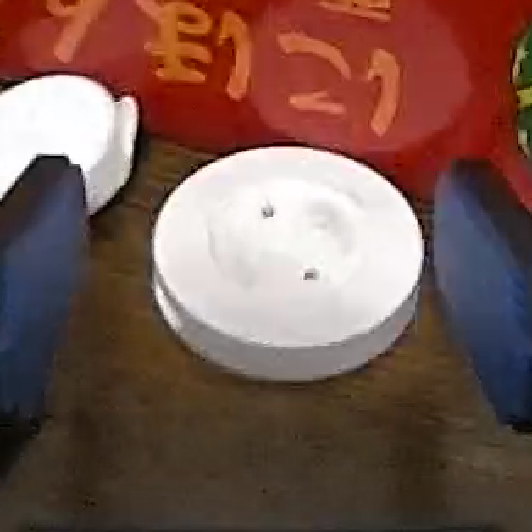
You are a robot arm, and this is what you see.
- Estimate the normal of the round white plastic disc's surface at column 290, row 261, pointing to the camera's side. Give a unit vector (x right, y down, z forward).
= x=0.03, y=-0.62, z=-0.78
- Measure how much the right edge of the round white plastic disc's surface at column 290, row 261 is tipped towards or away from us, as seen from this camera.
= 3° away from us
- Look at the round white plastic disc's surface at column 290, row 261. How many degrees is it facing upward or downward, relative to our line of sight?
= 39° upward
